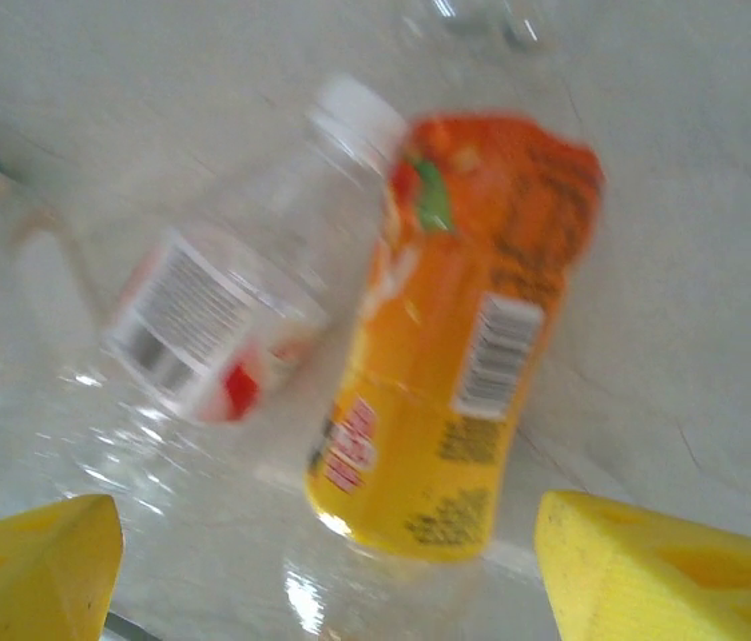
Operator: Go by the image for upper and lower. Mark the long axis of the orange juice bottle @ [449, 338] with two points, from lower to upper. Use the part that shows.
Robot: [385, 553] and [514, 117]
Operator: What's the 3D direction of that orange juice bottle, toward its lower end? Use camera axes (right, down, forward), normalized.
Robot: x=-0.26, y=0.96, z=0.10
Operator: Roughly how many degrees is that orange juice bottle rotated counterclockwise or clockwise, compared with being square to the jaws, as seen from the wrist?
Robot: clockwise by 16°
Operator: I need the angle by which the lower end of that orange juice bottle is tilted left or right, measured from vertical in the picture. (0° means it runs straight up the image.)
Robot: left by 16°
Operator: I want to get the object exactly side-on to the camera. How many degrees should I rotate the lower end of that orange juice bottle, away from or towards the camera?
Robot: turn it towards the camera by 7°
